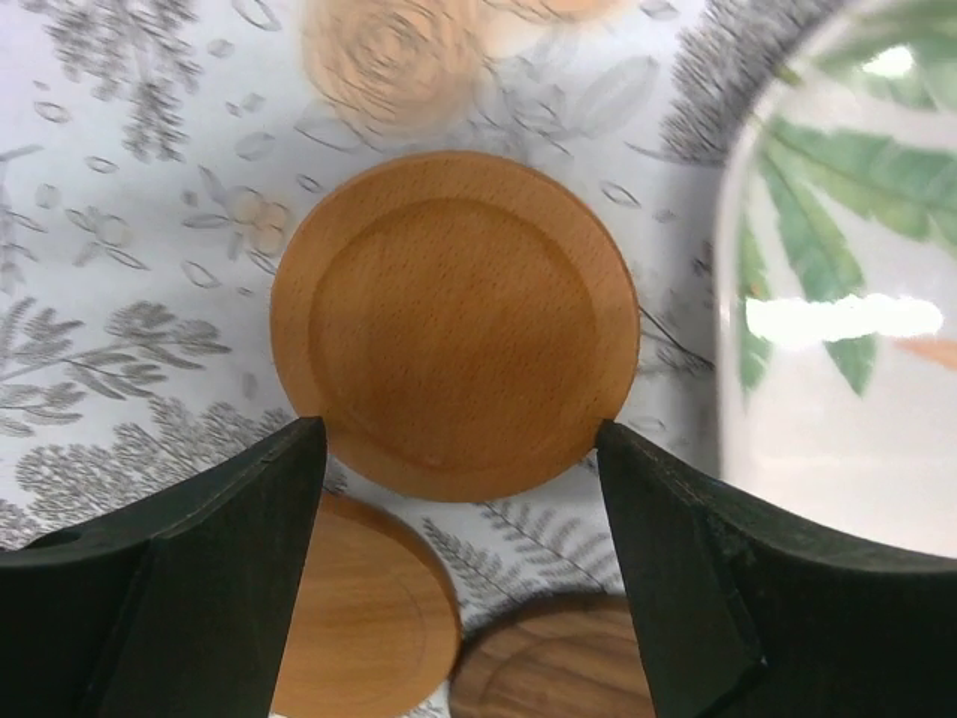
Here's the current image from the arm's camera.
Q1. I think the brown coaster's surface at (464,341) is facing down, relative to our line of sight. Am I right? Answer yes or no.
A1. yes

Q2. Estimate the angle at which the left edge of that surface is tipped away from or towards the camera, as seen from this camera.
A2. 7 deg away

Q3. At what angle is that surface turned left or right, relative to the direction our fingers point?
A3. 7 deg left

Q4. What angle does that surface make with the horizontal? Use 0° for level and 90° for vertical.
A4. 2 deg

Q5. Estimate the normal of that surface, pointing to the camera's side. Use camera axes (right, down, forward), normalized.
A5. x=-0.09, y=0.35, z=-0.93

